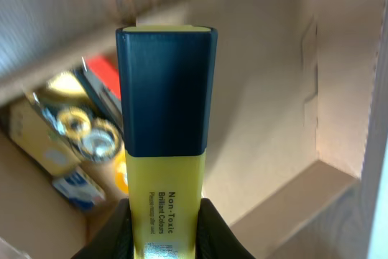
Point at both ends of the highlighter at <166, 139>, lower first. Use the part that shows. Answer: <162, 258> and <169, 25>
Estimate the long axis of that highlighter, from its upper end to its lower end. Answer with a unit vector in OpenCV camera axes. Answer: (-0.08, 0.91, 0.41)
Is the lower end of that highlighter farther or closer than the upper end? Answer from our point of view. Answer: Farther
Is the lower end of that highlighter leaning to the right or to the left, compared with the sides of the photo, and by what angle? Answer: 2° left
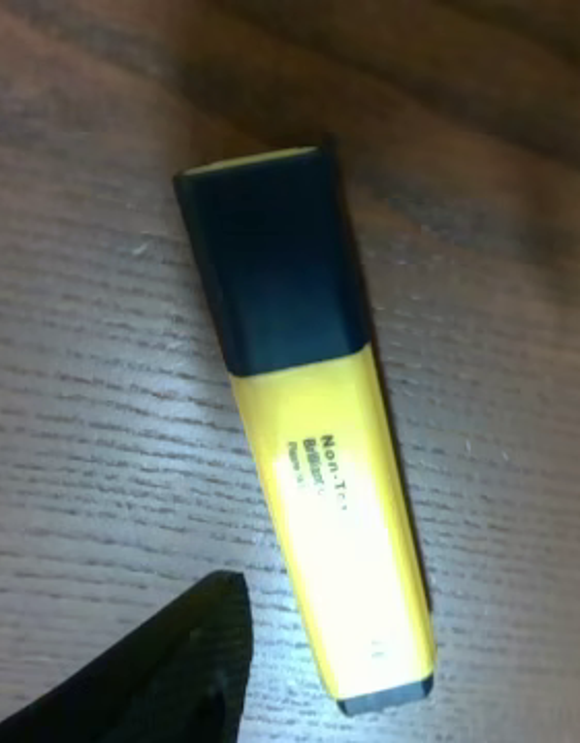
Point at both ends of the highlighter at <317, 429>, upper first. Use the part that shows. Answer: <243, 157> and <395, 708>
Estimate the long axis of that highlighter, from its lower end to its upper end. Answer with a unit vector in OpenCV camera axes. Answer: (-0.25, -0.91, -0.34)
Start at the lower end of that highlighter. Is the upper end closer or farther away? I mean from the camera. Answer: Closer
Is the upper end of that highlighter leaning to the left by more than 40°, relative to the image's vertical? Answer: No
